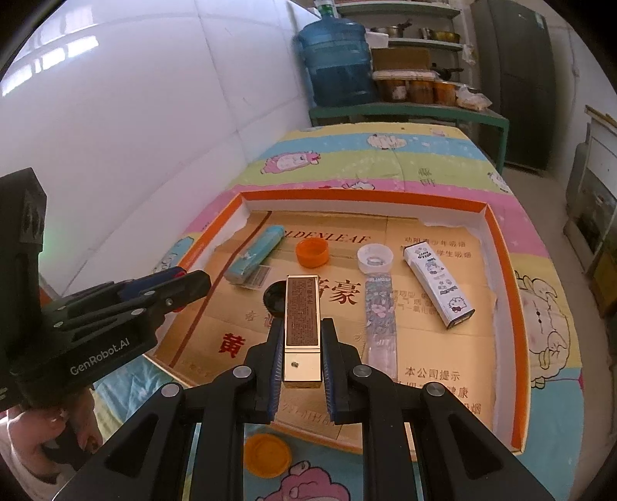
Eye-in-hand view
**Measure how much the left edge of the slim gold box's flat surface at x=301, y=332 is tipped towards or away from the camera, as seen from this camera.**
2 degrees away from the camera

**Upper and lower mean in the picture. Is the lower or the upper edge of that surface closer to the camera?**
the lower edge

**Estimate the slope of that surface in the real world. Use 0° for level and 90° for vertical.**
12 degrees

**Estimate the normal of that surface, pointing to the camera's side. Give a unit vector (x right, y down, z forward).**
x=0.00, y=-0.68, z=-0.74

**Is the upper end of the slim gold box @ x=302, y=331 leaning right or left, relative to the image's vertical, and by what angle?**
1 degree right

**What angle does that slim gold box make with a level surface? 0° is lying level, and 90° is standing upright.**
5 degrees

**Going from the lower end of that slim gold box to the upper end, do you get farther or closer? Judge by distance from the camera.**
farther

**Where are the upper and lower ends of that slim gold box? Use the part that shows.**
x=303, y=275 and x=300, y=387

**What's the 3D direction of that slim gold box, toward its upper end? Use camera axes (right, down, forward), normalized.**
x=0.01, y=-0.74, z=0.67

